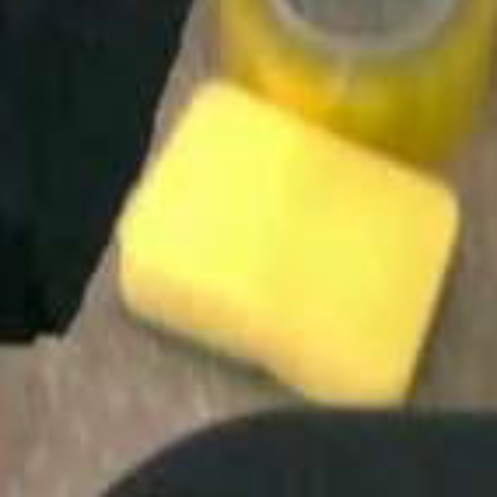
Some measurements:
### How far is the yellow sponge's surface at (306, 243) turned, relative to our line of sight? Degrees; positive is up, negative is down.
32

